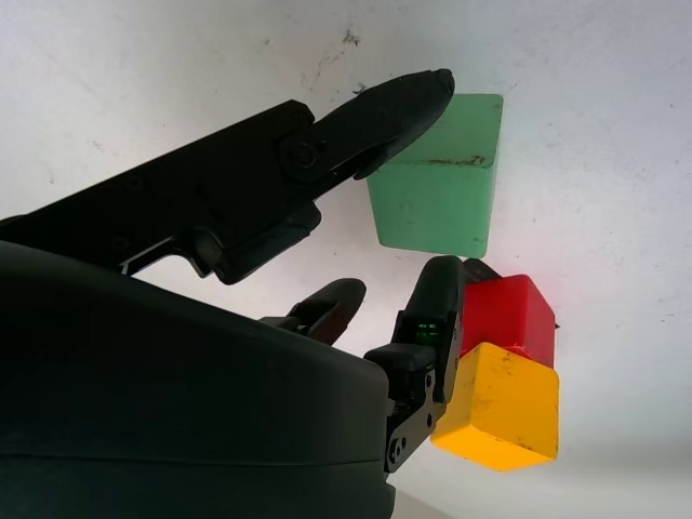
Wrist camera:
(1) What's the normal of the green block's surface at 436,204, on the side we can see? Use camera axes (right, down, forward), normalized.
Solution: (-0.35, 0.72, -0.60)
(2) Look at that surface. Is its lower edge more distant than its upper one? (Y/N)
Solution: Y
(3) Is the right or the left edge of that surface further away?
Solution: the left edge
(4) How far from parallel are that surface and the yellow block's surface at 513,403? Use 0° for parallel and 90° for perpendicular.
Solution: 88 deg
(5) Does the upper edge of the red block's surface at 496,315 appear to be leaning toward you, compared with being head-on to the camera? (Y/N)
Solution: N
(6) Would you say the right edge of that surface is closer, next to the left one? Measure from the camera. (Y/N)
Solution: Y
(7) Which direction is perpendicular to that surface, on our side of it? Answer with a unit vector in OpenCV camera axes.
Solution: (-0.58, -0.60, -0.55)
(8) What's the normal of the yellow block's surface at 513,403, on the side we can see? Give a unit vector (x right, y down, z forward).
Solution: (0.24, -0.52, -0.82)
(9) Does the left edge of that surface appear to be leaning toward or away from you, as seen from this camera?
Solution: toward me
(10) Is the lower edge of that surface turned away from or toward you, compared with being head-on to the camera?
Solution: toward me
